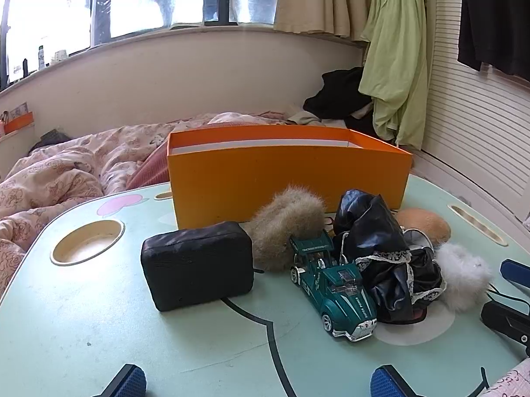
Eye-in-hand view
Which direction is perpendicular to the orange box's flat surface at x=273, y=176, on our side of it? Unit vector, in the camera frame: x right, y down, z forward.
(0.29, 0.42, -0.86)
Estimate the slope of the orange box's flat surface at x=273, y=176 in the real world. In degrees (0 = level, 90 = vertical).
87 degrees
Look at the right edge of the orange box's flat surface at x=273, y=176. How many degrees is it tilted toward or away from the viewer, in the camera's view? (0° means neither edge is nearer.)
away by 19 degrees
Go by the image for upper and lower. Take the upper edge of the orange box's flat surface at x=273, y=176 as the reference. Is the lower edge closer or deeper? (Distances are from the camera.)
deeper
